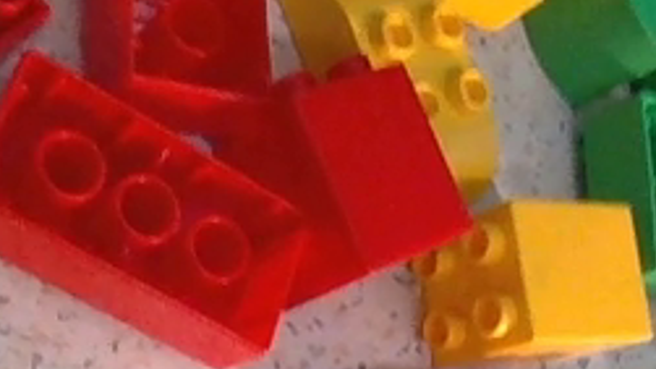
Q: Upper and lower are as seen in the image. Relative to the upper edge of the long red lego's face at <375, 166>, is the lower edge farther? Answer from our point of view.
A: No.
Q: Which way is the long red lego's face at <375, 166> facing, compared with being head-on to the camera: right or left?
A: Right.
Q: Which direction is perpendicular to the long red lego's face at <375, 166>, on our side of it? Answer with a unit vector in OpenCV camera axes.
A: (0.56, -0.34, -0.75)
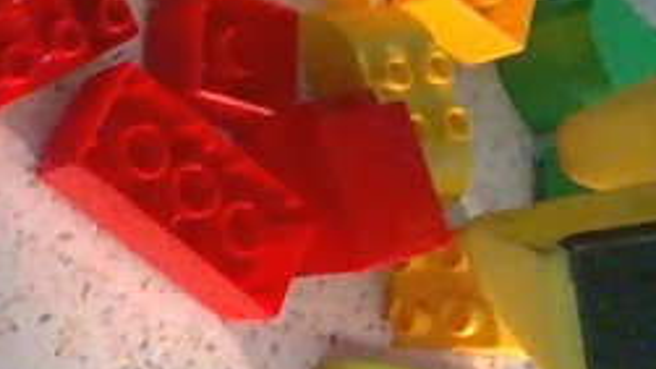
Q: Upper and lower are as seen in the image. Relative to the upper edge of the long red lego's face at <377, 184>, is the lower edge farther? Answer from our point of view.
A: No.
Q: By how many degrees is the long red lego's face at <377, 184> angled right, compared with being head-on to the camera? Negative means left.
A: 46
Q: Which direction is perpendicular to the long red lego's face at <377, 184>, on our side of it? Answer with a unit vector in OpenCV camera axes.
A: (0.68, -0.16, -0.72)
